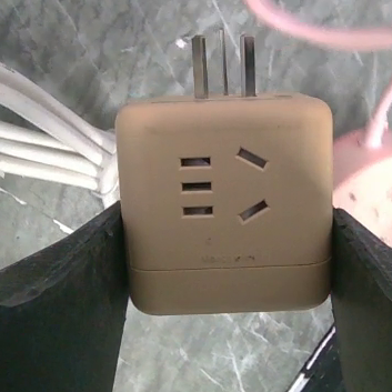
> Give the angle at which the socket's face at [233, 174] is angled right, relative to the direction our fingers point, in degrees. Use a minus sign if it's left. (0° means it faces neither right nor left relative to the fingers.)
3
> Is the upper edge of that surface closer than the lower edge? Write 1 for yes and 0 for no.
1
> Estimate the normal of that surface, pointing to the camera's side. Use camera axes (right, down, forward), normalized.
[-0.08, 0.23, -0.97]
